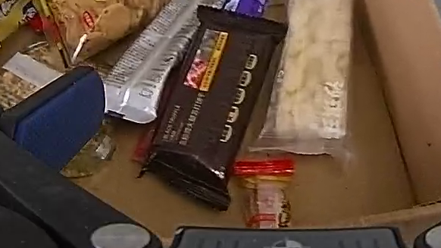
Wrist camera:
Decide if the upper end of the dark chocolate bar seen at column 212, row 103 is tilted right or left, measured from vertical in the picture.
right
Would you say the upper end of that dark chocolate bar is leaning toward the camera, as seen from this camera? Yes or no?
no
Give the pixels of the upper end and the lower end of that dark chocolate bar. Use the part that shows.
column 248, row 10 and column 177, row 195
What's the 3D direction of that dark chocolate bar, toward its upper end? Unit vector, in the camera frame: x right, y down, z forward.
(0.32, -0.86, 0.40)
